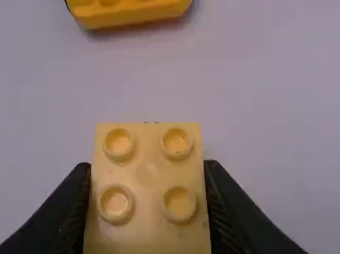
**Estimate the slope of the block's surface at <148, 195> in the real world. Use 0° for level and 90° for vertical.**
10 degrees.

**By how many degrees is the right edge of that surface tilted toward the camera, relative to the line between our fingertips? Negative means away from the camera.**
1

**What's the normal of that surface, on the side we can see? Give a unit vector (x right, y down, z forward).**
(0.03, -0.33, -0.94)

